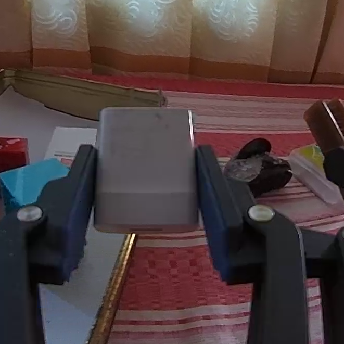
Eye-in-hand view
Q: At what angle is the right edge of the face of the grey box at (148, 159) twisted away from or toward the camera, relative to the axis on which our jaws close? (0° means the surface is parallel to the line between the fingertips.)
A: Toward by 1 degree
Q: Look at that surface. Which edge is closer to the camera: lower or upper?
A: Lower
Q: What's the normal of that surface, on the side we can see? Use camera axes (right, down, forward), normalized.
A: x=0.08, y=-0.34, z=-0.94
